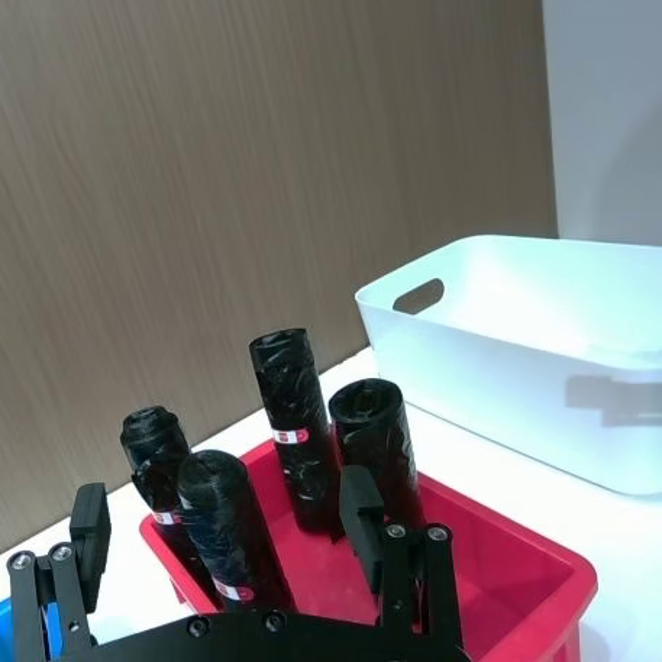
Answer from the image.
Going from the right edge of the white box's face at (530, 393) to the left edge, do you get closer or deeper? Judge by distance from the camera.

Deeper

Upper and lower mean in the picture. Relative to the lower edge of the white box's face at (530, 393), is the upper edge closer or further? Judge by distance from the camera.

Closer

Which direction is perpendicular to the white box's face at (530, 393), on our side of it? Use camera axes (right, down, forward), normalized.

(-0.76, 0.46, -0.46)

